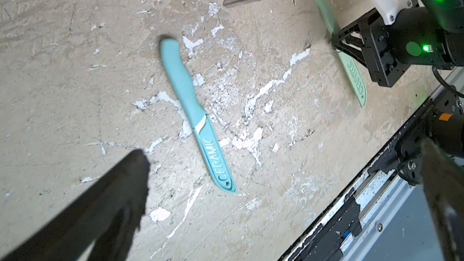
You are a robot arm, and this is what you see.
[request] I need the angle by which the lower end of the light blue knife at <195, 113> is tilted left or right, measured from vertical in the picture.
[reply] 23 degrees right
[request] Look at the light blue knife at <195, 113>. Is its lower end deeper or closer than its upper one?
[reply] deeper
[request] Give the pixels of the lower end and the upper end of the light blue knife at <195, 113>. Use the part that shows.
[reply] <230, 196> and <163, 37>
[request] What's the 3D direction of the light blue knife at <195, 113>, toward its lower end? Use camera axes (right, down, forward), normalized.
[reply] x=0.40, y=0.82, z=0.42
